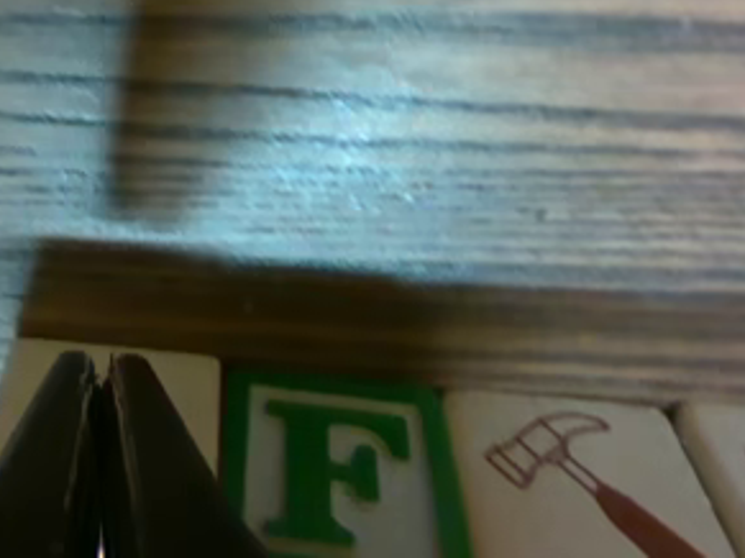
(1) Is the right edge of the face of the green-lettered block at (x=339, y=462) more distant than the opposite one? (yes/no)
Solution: Yes
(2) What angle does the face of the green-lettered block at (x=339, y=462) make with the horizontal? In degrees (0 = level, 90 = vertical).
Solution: 89 deg
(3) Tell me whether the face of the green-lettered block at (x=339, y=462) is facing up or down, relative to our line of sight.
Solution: Up
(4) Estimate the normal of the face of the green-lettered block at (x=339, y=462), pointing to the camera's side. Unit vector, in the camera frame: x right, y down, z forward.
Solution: [0.19, -0.69, -0.70]
